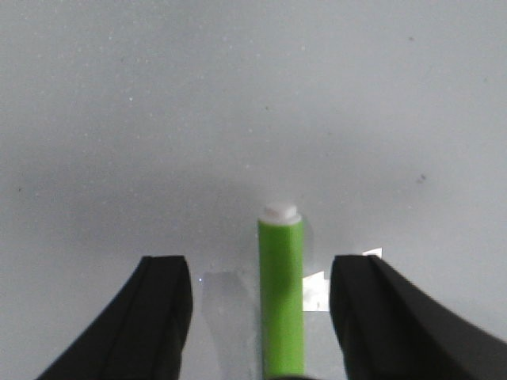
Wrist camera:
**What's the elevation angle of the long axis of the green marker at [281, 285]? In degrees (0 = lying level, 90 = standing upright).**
0 deg

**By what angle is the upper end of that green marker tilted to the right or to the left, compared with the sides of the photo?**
3 deg to the left

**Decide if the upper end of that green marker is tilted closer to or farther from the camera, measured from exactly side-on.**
Closer to the camera

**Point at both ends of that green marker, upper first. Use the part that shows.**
[277, 203] and [285, 379]

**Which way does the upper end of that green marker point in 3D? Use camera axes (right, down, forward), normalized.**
[-0.06, -0.98, -0.17]

